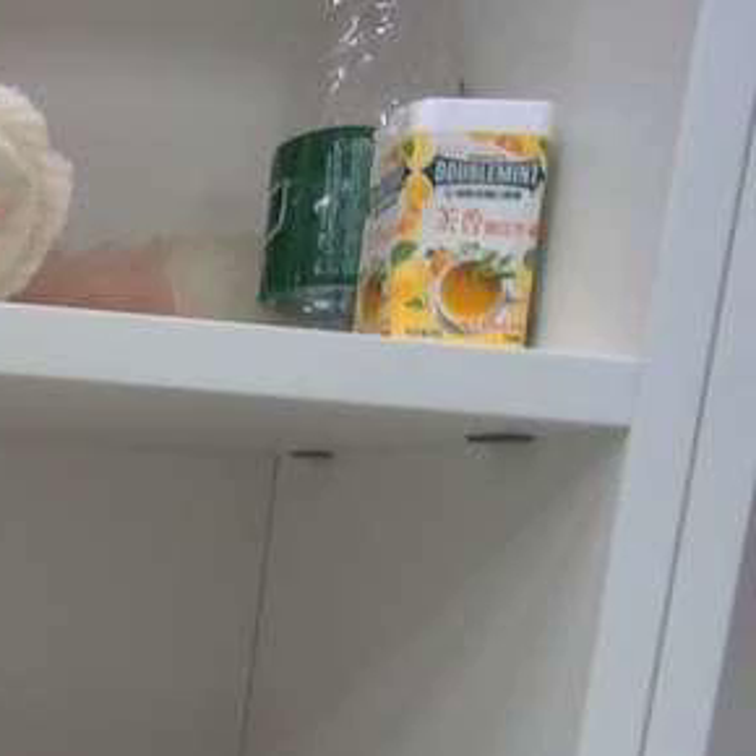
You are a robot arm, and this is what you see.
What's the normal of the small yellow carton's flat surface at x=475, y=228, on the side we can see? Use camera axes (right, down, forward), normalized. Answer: (0.31, -0.11, -0.94)
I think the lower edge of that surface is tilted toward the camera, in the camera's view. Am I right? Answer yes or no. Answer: yes
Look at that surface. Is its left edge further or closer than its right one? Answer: closer
